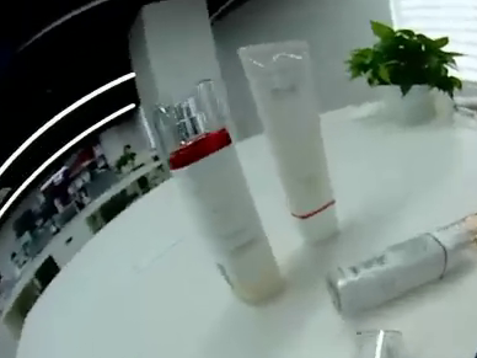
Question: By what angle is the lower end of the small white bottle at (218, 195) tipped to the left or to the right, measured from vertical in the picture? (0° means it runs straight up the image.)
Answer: right by 21 degrees

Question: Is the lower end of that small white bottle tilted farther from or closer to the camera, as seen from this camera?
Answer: farther

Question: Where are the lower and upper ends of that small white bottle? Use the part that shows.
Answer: (264, 299) and (183, 88)

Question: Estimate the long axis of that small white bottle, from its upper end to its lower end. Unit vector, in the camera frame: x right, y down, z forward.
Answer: (0.34, 0.92, 0.20)

